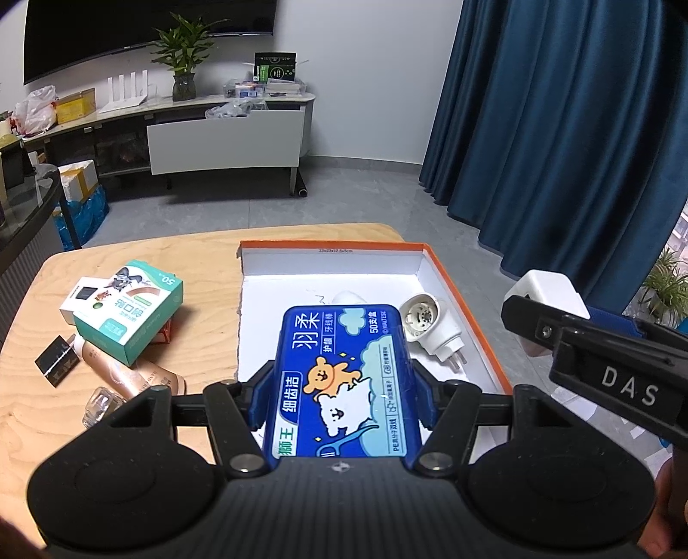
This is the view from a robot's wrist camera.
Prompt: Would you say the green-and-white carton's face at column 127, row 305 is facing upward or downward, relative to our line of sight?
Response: Up.

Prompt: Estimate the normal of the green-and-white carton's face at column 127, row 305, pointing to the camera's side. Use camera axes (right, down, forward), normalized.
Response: [0.31, -0.77, -0.56]

